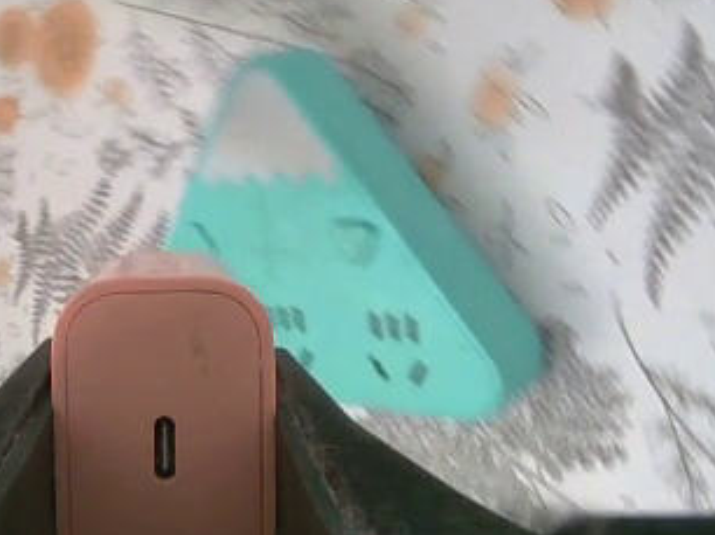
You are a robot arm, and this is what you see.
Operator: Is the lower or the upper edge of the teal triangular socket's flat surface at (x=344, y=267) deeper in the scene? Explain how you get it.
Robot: Normal (right, down, forward): [-0.52, 0.25, -0.82]
Result: the lower edge
